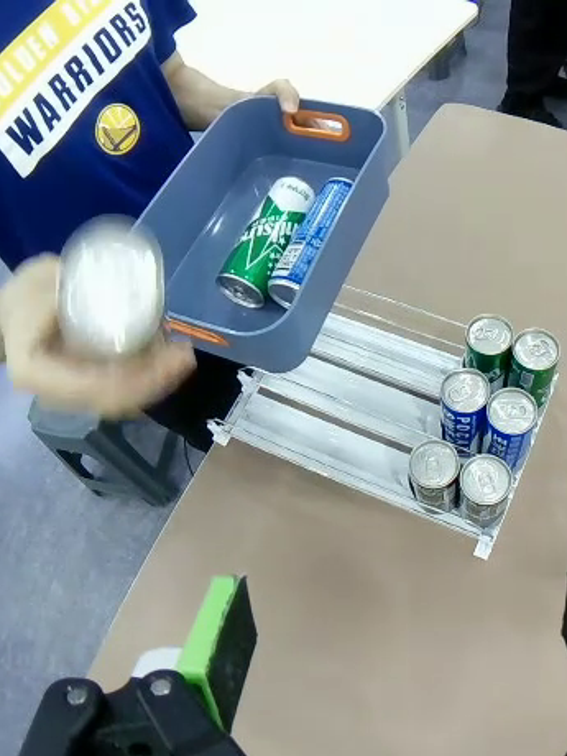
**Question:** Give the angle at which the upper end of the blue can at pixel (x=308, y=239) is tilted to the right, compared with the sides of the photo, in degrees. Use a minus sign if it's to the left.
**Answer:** 29

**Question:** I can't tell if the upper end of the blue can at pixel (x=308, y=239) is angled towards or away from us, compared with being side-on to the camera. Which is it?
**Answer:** away from us

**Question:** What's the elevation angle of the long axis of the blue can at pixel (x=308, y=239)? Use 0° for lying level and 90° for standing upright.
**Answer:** 0°

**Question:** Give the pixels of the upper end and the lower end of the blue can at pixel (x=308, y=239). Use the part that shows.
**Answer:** (x=343, y=176) and (x=275, y=302)

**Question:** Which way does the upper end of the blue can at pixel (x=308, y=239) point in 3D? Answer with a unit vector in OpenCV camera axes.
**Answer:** (0.39, -0.85, 0.35)

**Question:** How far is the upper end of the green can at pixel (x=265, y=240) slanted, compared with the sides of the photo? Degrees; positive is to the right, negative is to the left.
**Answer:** 30

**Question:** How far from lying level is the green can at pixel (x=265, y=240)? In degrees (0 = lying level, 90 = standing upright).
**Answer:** 4°

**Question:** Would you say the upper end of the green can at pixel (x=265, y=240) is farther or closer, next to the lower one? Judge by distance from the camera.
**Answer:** farther

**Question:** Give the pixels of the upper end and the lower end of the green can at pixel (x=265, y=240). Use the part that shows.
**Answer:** (x=300, y=180) and (x=231, y=300)

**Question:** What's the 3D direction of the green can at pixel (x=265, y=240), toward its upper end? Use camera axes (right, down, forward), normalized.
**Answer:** (0.41, -0.87, 0.27)

